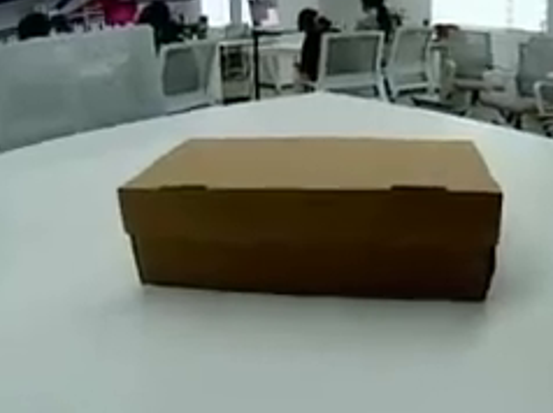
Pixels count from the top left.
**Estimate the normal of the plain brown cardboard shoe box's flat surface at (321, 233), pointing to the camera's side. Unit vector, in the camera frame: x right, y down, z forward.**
x=-0.22, y=0.41, z=-0.89

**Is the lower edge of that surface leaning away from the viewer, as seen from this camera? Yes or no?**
yes

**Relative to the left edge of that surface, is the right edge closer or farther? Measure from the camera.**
closer

